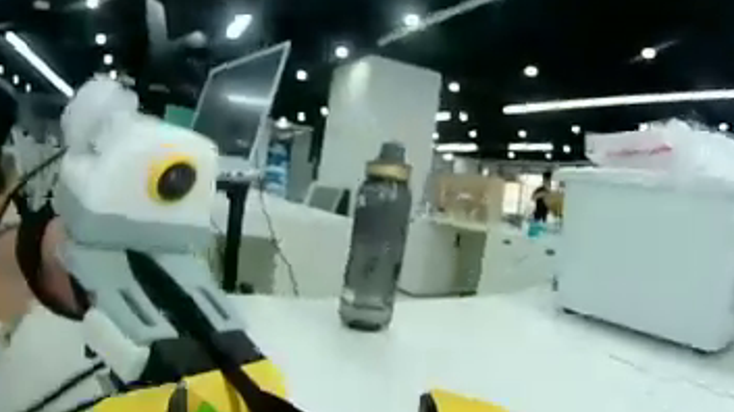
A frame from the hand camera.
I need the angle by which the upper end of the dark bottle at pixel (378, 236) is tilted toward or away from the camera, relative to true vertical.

1 deg away from the camera

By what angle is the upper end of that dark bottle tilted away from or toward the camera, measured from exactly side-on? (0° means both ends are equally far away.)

5 deg toward the camera

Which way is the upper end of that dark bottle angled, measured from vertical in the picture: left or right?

right

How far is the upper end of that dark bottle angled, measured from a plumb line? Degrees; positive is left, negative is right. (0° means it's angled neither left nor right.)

-1

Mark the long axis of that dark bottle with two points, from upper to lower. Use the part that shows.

(395, 142) and (359, 330)

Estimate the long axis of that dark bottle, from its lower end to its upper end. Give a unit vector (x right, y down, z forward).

[0.18, -0.98, -0.01]

